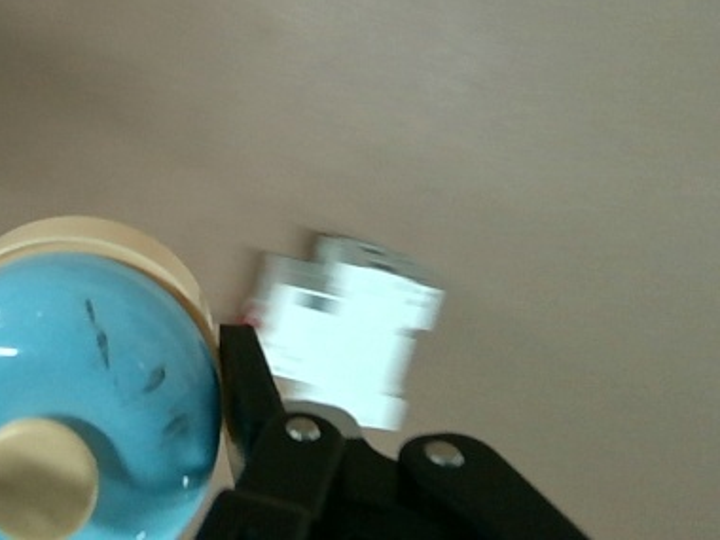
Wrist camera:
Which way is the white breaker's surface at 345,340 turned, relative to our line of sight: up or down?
Down
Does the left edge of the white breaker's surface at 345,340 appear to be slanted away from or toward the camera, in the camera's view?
Toward the camera
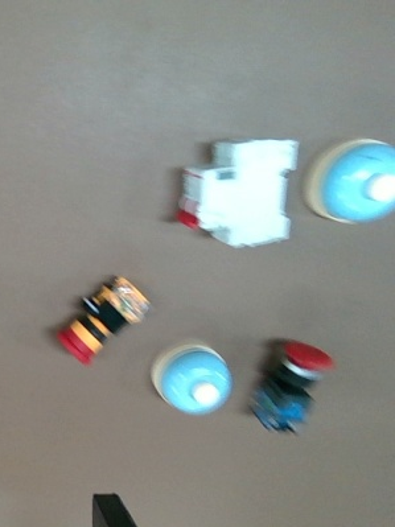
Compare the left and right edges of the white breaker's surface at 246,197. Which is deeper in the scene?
The right edge
